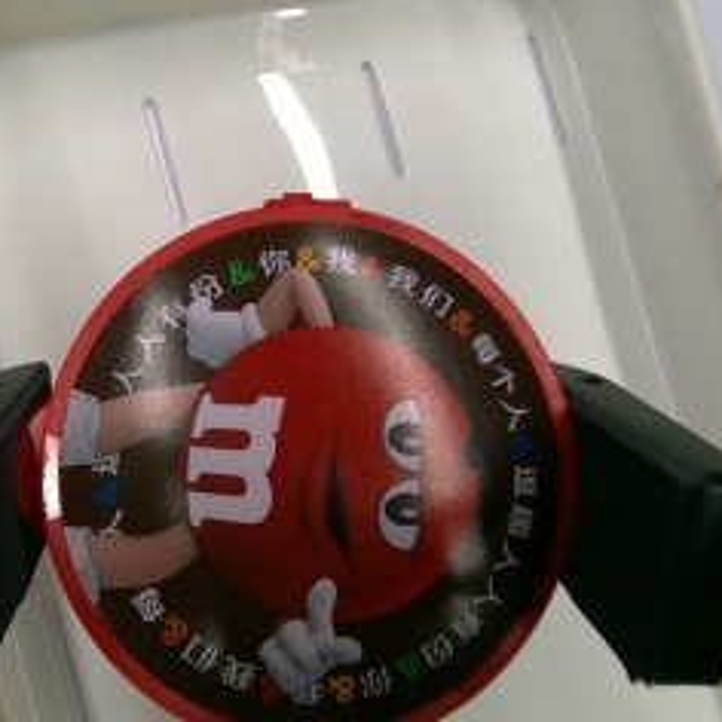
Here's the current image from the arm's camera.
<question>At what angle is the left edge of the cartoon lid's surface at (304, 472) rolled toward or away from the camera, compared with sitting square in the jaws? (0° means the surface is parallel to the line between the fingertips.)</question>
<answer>toward the camera by 1°</answer>
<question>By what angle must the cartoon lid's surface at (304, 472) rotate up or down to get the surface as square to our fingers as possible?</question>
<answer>turn it down by 19°</answer>
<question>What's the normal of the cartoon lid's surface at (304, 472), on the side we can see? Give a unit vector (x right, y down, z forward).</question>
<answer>(0.22, -0.02, -0.98)</answer>
